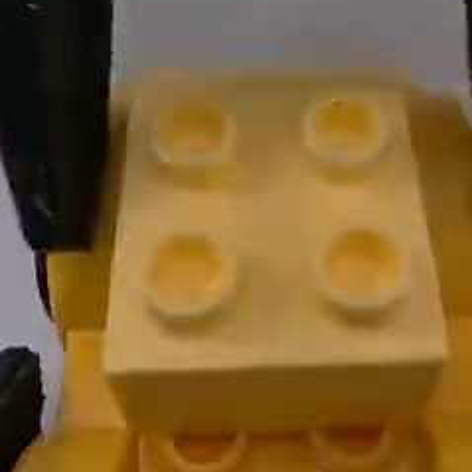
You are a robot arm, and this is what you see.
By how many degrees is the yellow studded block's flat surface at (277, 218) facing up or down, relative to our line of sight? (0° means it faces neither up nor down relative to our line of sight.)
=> 29 degrees up
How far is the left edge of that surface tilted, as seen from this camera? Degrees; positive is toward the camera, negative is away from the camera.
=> -1
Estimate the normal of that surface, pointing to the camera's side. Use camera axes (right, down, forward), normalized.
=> x=-0.07, y=-0.47, z=-0.88
